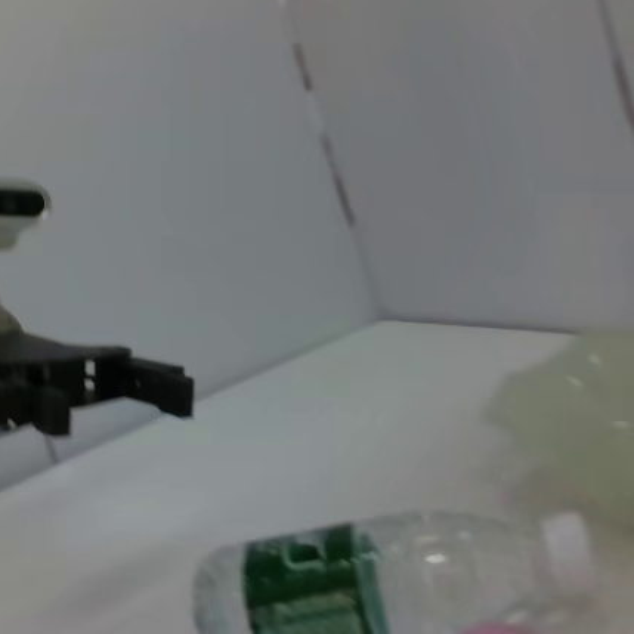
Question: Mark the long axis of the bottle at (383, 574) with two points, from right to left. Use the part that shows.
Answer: (592, 559) and (191, 587)

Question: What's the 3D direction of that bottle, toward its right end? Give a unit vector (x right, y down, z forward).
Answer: x=0.99, y=-0.15, z=-0.09

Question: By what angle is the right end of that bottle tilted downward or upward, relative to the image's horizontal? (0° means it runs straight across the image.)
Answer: 4 deg up

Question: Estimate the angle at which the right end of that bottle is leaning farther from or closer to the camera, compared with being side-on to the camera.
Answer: 3 deg closer

